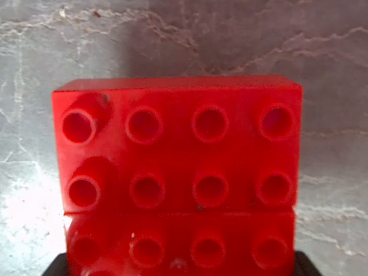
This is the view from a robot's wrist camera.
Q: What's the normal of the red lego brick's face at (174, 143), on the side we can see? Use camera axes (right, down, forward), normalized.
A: [-0.04, 0.29, -0.96]
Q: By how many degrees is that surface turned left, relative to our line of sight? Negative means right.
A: 4
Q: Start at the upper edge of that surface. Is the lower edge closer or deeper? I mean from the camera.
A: deeper
